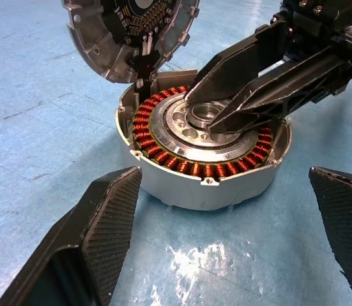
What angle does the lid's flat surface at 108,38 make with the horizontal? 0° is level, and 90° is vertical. 87°
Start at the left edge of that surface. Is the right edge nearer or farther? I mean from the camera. farther
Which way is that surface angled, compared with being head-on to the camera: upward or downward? downward
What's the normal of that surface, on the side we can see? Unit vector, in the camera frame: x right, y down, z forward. (0.85, 0.39, -0.36)
